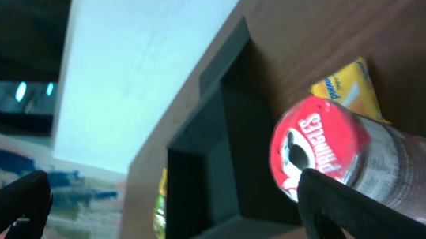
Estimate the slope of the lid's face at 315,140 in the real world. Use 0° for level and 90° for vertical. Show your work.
Normal (right, down, forward): x=-0.86, y=-0.14, z=-0.49
Up: x=-0.86, y=-0.26, z=-0.44
Result: 7 degrees
